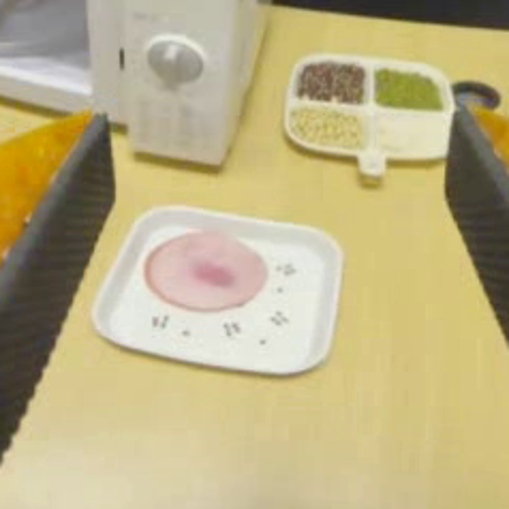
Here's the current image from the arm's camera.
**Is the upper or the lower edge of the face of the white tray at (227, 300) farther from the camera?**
upper

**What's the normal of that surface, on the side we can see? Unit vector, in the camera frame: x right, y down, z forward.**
x=0.09, y=-0.58, z=-0.81

